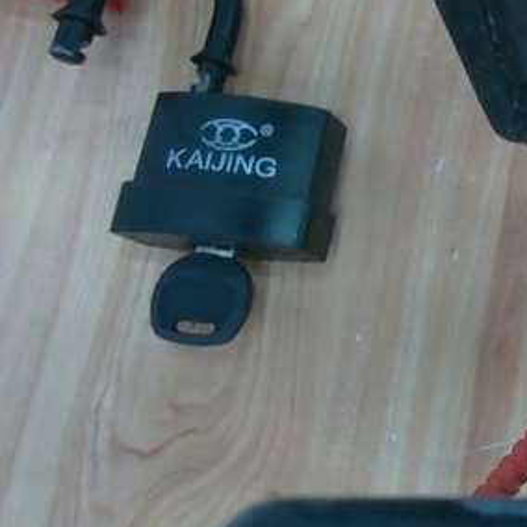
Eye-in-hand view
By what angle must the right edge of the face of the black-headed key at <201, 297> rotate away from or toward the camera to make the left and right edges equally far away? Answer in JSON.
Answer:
{"turn": "away", "degrees": 25}
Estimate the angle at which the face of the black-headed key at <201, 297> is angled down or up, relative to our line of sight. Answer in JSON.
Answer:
{"direction": "up", "degrees": 8}
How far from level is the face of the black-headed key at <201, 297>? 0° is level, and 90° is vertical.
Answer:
1°
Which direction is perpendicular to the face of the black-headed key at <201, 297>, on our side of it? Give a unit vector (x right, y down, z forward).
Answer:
[-0.37, -0.16, -0.92]
